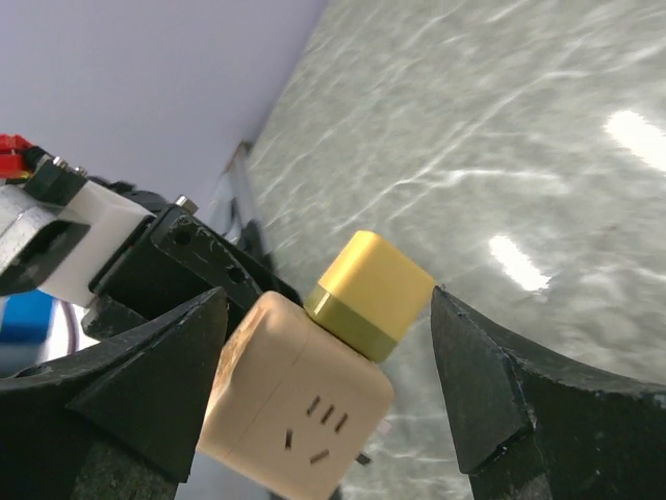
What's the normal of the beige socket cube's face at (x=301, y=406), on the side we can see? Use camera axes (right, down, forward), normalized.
(0.24, 0.04, -0.97)
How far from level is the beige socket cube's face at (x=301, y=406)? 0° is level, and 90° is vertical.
70°
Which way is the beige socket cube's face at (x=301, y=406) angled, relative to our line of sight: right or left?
Right
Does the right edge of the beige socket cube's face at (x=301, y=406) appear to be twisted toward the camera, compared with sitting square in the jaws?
No
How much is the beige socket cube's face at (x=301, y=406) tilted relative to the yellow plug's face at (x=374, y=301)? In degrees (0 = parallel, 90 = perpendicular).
13°
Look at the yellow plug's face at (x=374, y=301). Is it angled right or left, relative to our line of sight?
Right
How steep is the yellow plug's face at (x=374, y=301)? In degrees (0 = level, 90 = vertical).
72°
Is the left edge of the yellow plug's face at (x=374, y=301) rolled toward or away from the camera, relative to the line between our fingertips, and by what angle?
Toward the camera by 20°
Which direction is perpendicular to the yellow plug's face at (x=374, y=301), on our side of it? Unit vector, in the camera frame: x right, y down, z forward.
(0.31, -0.17, -0.93)
